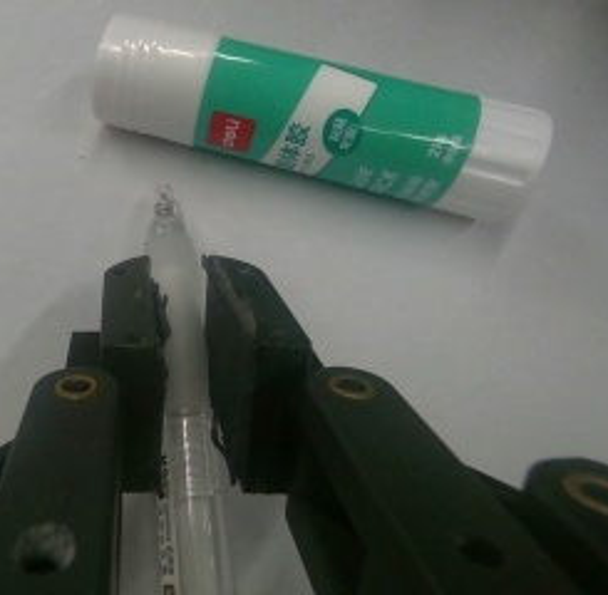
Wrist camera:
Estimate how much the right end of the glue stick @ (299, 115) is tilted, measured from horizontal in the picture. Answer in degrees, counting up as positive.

-16

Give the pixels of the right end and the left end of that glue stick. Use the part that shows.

(533, 181) and (97, 58)

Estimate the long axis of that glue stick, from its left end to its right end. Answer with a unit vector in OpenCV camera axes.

(0.93, 0.31, 0.20)

